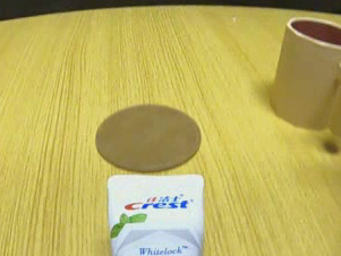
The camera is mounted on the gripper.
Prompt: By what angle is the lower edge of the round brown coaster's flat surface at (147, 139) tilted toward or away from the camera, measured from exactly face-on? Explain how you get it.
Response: Normal (right, down, forward): [0.03, -0.76, -0.65]
Result: 47 deg toward the camera

